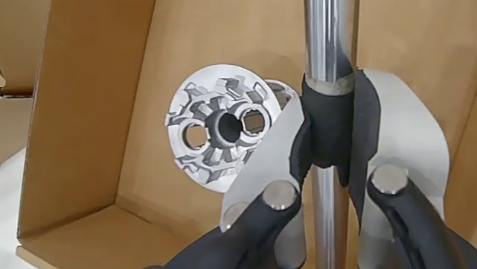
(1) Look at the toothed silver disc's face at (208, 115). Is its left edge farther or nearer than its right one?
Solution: Farther.
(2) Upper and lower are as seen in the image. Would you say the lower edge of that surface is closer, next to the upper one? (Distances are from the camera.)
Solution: No.
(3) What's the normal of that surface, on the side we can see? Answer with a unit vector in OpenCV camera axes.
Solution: x=-0.31, y=0.21, z=-0.93
